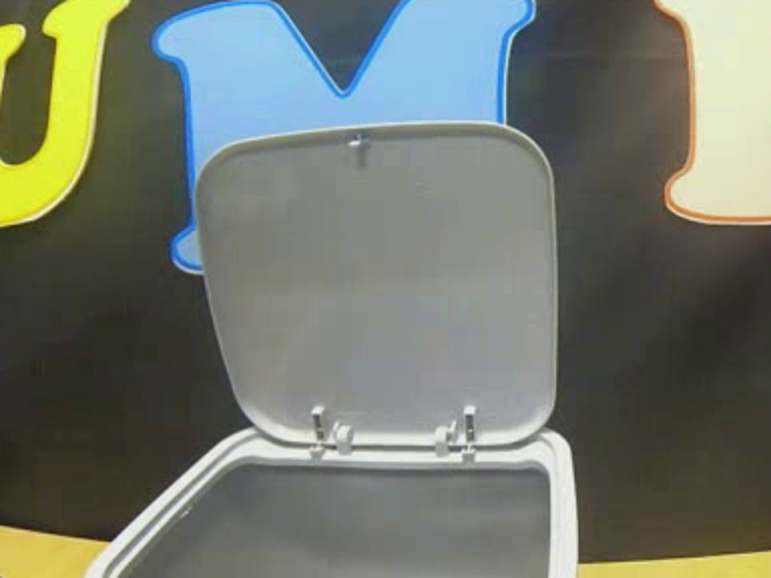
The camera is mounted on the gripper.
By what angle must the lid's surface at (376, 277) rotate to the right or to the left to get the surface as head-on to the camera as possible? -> turn it to the right by 11 deg
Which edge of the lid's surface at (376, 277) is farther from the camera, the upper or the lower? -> the lower edge
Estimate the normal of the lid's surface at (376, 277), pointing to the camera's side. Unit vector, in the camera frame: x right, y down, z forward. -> [-0.17, 0.26, -0.95]
